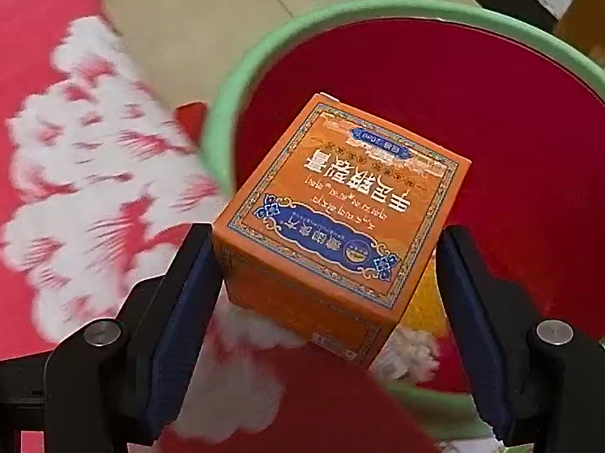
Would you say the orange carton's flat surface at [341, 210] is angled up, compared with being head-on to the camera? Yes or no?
Yes.
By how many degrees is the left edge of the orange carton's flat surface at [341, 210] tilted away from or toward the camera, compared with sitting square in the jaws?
4 degrees toward.
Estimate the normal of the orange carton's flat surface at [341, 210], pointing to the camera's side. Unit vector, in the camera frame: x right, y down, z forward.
(0.04, -0.42, -0.91)
